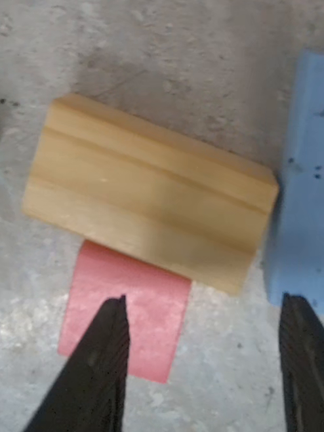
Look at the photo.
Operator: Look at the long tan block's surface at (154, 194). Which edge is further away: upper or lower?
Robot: lower
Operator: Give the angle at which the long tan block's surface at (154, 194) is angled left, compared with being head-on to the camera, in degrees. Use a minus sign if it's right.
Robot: 7
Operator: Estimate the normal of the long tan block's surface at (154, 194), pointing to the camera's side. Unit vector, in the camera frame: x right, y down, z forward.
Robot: (-0.09, 0.40, -0.91)
